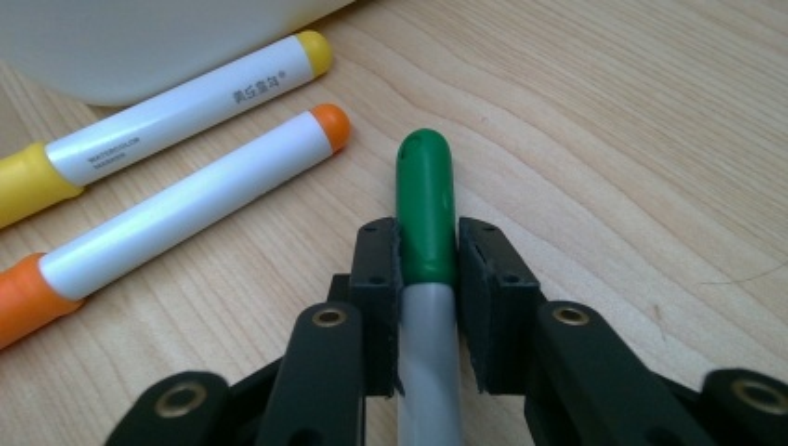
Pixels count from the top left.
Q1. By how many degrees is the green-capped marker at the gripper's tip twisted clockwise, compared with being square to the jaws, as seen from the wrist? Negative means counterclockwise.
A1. 0

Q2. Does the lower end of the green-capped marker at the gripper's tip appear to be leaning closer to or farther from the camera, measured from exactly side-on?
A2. closer to the camera

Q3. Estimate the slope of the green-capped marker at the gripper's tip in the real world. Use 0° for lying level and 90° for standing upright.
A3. 1°

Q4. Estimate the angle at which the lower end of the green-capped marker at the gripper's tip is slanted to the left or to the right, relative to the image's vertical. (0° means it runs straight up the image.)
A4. to the right by 2°

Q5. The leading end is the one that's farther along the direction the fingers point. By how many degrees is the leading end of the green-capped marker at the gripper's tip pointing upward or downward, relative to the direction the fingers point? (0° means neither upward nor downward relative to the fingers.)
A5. upward by 47°

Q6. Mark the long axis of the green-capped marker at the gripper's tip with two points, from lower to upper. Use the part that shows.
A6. [428, 286] and [423, 128]

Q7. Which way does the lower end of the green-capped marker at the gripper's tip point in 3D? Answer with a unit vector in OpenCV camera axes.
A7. (0.00, 0.90, -0.43)

